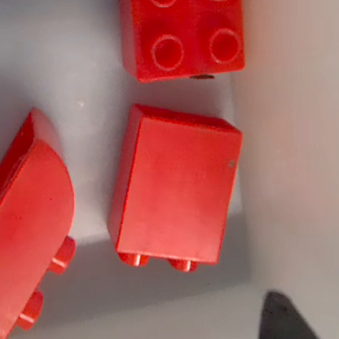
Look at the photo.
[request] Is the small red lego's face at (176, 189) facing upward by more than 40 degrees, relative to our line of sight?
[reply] no
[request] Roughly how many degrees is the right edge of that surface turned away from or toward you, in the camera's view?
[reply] away from me by 15 degrees
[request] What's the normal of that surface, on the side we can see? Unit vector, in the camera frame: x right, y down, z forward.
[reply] [0.24, 0.33, -0.91]
